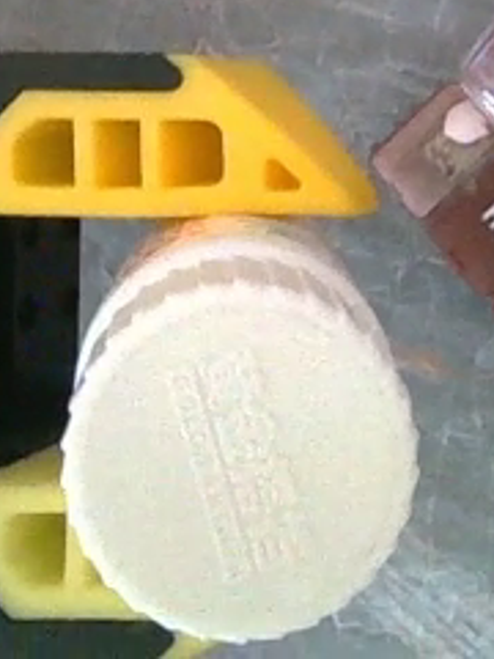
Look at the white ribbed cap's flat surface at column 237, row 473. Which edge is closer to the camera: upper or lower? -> The upper edge.
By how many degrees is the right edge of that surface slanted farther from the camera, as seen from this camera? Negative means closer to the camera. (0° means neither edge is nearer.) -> -3
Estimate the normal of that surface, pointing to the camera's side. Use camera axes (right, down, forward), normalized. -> [-0.04, 0.24, -0.97]
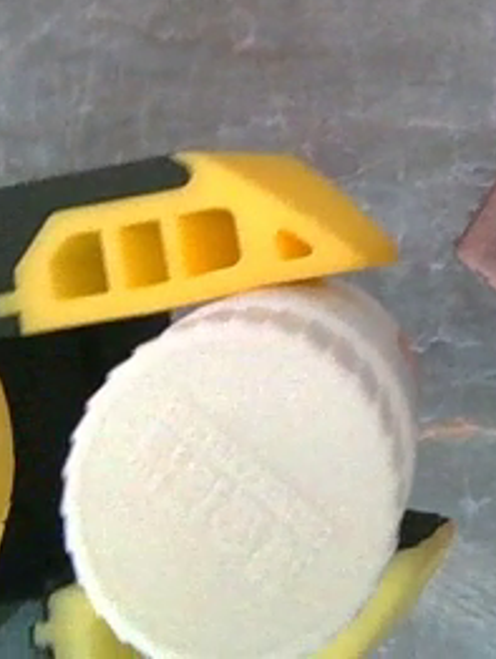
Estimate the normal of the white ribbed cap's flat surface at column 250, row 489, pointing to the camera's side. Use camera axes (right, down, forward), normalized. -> [-0.13, -0.01, -0.99]
